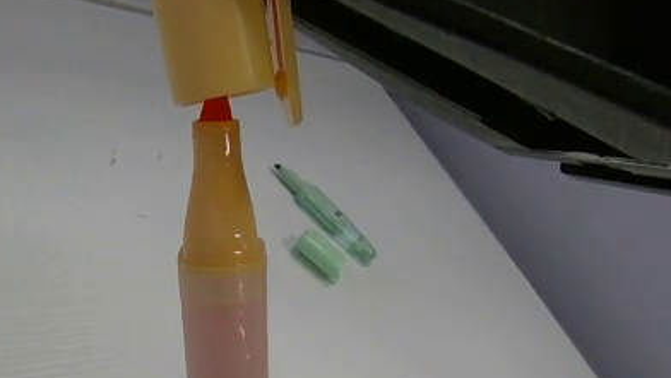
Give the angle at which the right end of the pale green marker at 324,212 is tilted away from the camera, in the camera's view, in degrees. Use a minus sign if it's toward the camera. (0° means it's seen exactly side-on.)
-10

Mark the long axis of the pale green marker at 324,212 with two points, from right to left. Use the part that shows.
372,260 and 275,164

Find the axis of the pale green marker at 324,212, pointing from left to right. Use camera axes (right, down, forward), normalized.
[0.72, 0.67, -0.18]

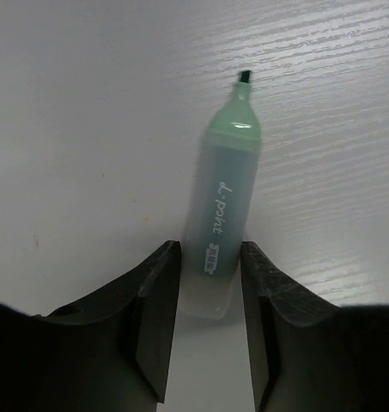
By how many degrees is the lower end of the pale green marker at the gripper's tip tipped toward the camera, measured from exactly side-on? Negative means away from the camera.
-6

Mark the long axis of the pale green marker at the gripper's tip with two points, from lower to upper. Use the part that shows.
198,315 and 247,70

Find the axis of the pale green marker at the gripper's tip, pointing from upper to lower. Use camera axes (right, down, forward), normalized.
[-0.18, 0.97, 0.15]

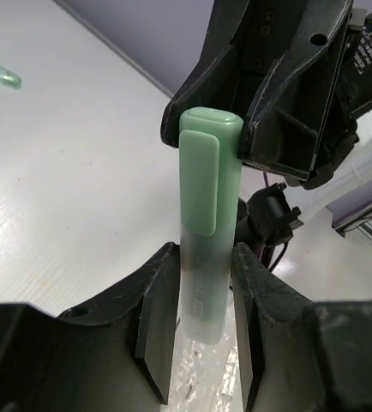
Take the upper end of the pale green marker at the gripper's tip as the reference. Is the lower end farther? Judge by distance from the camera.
Yes

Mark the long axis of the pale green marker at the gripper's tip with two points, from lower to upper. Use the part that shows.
202,343 and 214,108

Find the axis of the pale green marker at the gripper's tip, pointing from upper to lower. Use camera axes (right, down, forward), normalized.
[0.00, 0.83, 0.56]

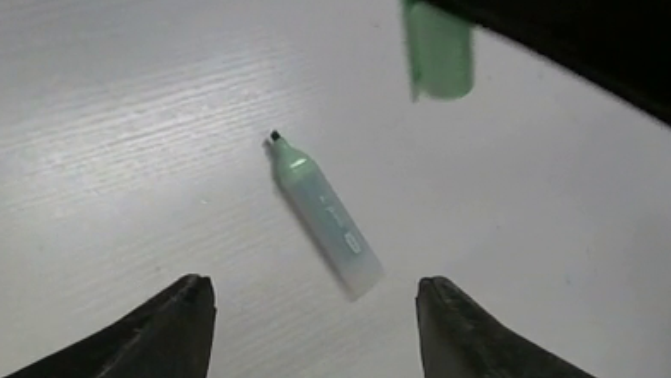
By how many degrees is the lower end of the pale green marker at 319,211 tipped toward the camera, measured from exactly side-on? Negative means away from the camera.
-5

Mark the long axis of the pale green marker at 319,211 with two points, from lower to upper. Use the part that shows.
372,288 and 267,134

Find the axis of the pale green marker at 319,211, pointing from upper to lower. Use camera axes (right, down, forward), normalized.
[0.56, 0.83, 0.07]

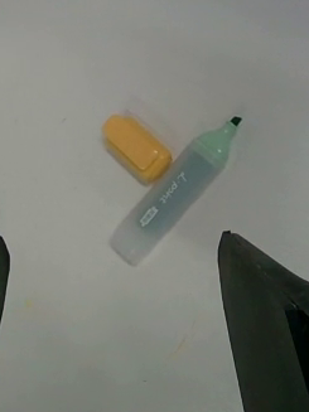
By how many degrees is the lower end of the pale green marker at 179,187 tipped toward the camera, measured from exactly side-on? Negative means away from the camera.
-1

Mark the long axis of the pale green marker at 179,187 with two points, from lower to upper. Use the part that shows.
120,254 and 239,118

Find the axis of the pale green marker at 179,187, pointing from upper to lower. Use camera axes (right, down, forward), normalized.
[-0.65, 0.75, 0.08]

